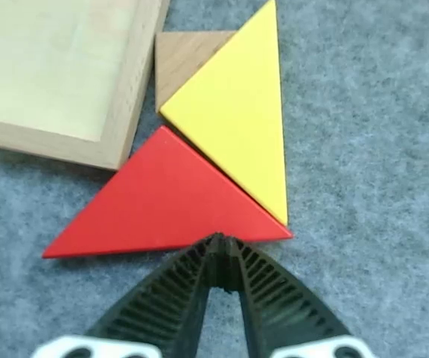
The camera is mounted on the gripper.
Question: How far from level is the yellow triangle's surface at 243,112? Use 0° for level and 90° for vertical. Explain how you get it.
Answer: Normal (right, down, forward): (-0.06, -0.14, -0.99)
Up: (-0.07, -0.14, -0.99)
Result: 0 deg

